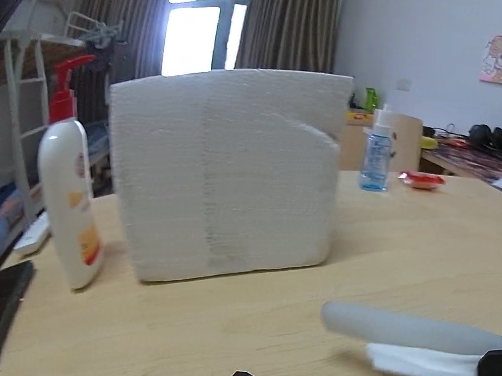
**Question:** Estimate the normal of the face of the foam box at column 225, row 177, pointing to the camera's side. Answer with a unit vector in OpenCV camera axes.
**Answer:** x=0.05, y=0.32, z=-0.94

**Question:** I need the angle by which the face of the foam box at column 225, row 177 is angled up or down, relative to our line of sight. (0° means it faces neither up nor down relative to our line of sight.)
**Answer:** 17° down.

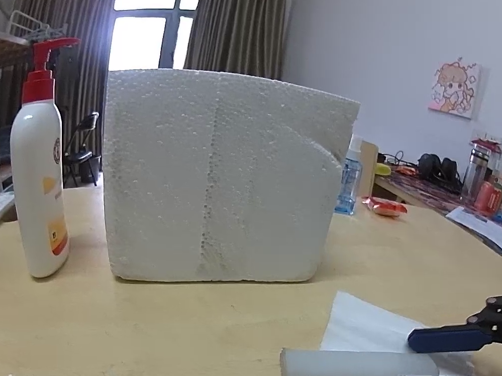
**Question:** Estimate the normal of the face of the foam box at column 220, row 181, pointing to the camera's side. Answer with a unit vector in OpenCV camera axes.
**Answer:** x=0.19, y=0.30, z=-0.94

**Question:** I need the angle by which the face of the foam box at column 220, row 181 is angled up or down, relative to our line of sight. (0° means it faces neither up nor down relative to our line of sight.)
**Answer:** 16° down.

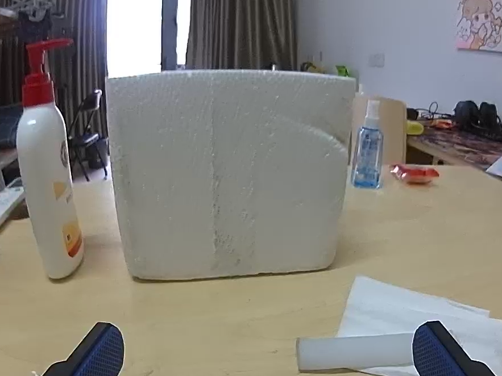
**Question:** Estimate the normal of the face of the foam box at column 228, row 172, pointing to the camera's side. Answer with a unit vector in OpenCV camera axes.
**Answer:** x=0.15, y=0.35, z=-0.93

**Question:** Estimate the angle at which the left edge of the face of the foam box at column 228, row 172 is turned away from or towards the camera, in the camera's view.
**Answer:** 6° towards.

